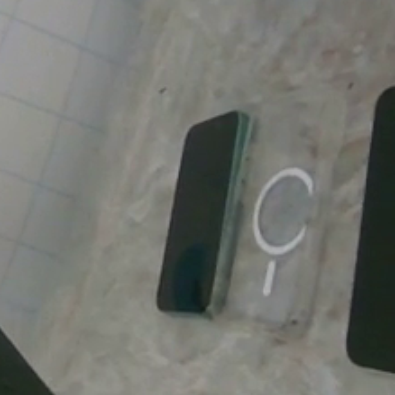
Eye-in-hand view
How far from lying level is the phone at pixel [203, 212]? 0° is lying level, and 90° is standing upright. 1°.
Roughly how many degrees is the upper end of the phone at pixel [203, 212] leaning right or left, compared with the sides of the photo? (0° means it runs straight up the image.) Right by 8°.
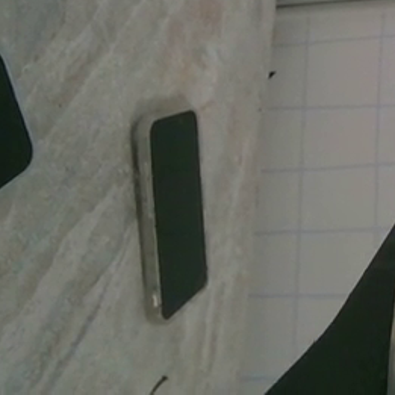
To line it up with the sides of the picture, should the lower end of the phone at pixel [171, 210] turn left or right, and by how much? Turn it left by 4°.
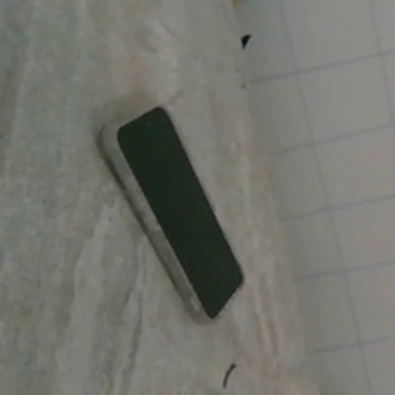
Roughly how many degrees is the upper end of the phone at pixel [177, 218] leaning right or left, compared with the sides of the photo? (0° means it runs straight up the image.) Left by 27°.
